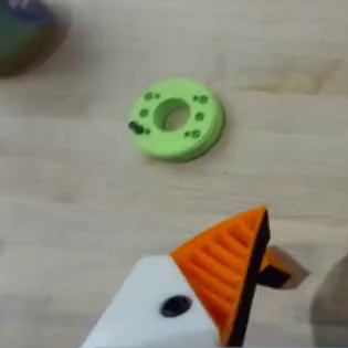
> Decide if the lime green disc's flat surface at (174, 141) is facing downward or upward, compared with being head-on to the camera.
Upward.
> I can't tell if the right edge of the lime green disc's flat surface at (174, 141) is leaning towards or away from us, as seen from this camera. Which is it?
Towards us.
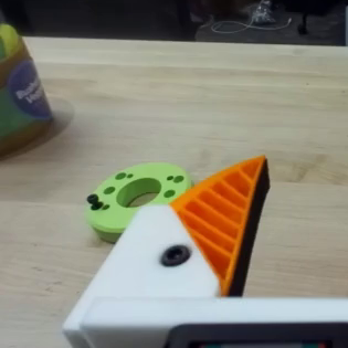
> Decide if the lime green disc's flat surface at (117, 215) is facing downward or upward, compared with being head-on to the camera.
Upward.
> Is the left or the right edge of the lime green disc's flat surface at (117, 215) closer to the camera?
The right edge.
